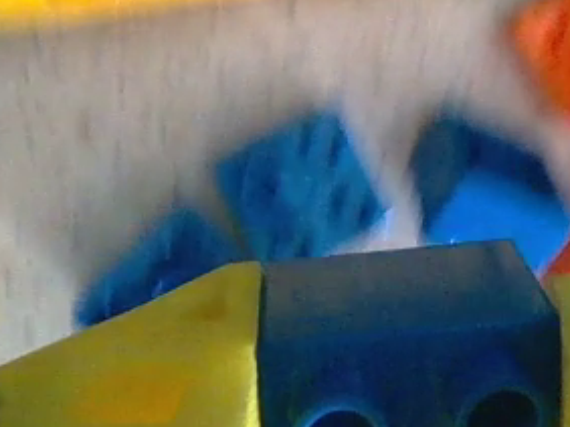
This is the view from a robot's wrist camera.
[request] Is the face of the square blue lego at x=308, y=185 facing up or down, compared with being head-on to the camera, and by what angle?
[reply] down by 9°
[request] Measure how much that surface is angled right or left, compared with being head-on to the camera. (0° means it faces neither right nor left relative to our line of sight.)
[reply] right by 9°
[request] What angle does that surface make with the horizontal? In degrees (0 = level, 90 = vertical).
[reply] 3°
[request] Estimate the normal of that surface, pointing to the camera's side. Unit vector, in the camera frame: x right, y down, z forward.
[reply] (0.13, 0.19, -0.97)
